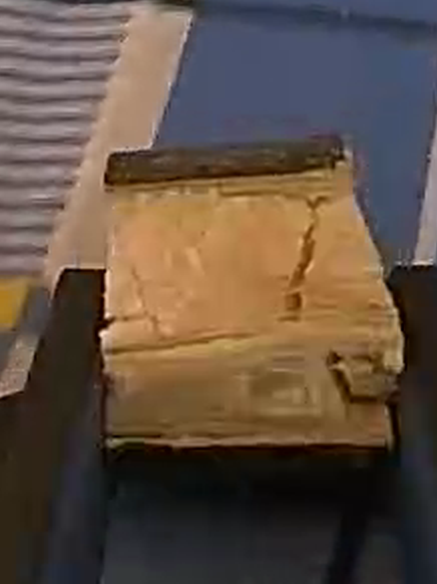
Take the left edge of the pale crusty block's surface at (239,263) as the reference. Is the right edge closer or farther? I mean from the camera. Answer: closer
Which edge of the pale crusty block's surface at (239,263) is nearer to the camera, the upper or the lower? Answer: lower
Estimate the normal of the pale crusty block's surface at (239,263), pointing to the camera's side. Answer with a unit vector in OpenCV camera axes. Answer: (-0.16, -0.54, -0.82)
